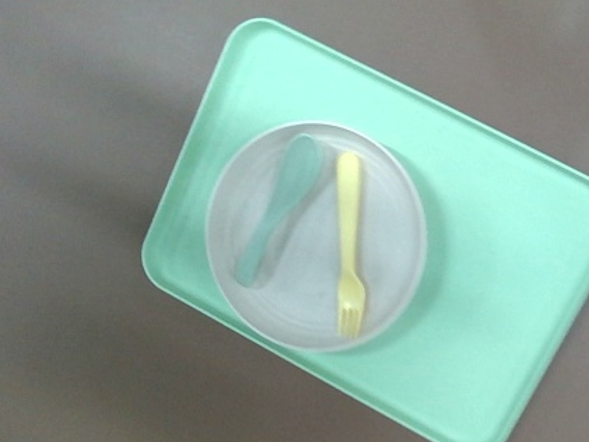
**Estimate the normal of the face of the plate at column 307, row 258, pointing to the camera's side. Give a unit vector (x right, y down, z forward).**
[-0.39, -0.01, -0.92]

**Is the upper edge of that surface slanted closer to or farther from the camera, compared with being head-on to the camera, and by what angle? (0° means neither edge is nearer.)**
4 degrees closer to the camera.

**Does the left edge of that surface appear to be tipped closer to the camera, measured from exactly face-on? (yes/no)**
No.

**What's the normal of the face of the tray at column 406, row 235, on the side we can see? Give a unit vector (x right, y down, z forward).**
[-0.40, -0.02, -0.92]

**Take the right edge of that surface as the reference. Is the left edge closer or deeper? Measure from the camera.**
Deeper.

